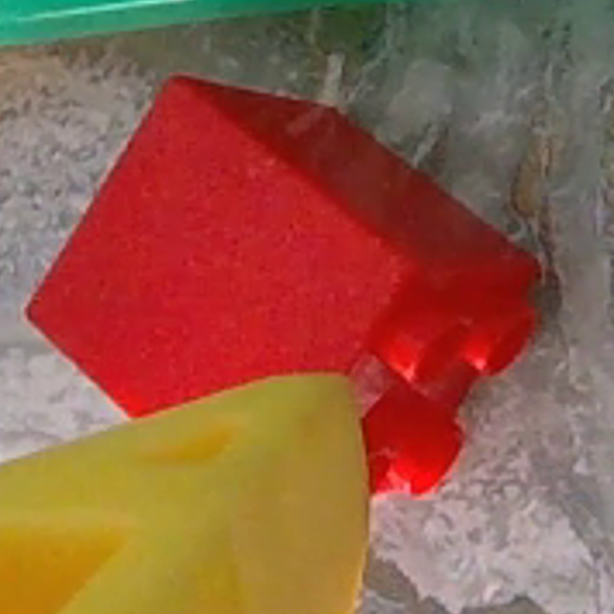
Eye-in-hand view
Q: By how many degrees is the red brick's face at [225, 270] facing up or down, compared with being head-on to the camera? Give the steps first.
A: Normal (right, down, forward): (-0.50, -0.02, -0.87)
Result: Up by 3°.
